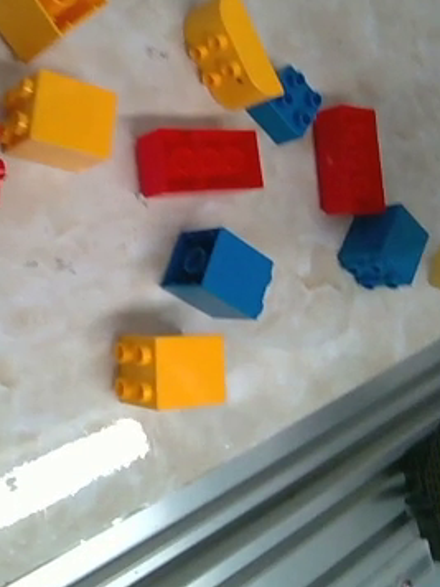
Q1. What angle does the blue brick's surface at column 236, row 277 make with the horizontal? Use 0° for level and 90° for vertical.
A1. 2°

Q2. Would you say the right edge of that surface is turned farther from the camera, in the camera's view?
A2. yes

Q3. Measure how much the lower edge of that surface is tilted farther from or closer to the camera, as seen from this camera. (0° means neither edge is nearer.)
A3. 2° closer to the camera

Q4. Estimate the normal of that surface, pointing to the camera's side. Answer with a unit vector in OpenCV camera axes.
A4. (0.65, 0.00, -0.76)

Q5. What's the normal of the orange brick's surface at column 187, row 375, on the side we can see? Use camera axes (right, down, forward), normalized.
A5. (0.63, -0.03, -0.78)

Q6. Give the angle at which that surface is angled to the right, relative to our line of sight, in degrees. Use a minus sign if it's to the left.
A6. 36

